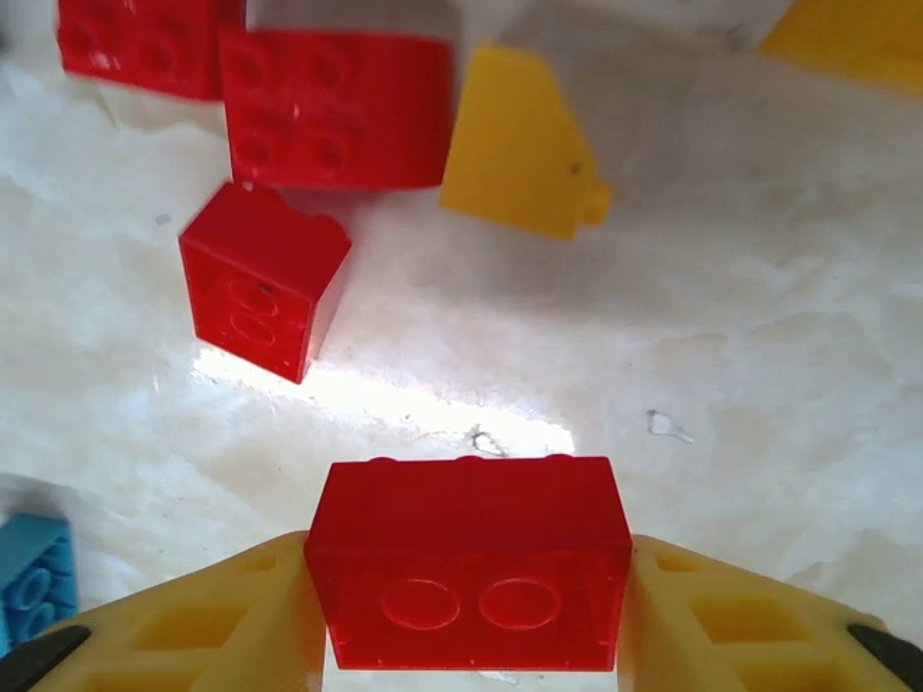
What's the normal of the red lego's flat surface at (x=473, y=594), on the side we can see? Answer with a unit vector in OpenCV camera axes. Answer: x=-0.05, y=0.46, z=-0.89
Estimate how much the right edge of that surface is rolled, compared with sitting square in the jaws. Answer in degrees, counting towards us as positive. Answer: 3
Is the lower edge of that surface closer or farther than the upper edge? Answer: Farther.
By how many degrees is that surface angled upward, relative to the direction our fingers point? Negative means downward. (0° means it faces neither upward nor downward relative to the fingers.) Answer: -2
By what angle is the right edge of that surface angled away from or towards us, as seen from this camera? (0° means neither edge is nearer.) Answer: 3° towards us.
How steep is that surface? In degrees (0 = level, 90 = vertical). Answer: 5°.
